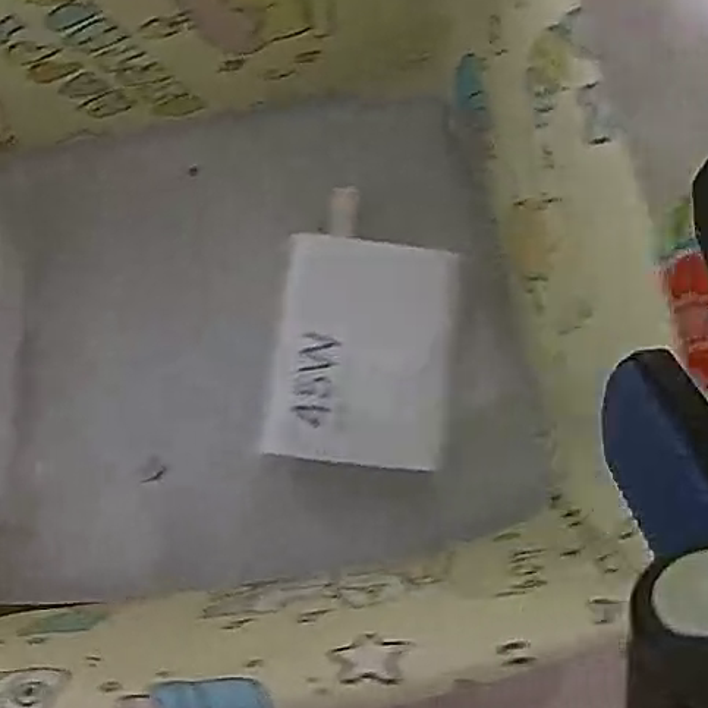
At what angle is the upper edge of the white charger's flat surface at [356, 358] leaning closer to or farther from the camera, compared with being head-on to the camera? 6 deg farther
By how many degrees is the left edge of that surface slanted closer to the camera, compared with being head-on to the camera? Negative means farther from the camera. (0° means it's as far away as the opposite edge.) 3
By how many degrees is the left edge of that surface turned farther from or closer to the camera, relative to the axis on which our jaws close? 3 deg farther
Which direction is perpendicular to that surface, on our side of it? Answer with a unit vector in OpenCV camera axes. (0.05, -0.10, -0.99)
